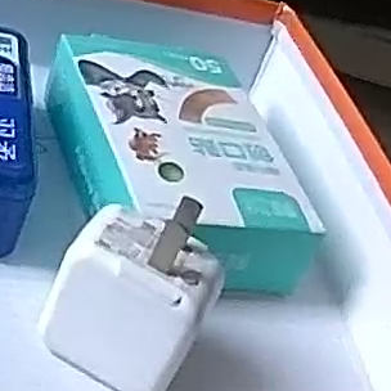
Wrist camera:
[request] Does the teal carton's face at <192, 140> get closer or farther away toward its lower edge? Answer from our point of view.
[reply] Closer
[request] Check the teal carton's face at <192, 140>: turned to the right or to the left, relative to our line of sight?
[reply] To the right
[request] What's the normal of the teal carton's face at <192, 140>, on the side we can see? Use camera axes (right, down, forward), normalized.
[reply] x=0.37, y=-0.73, z=-0.57
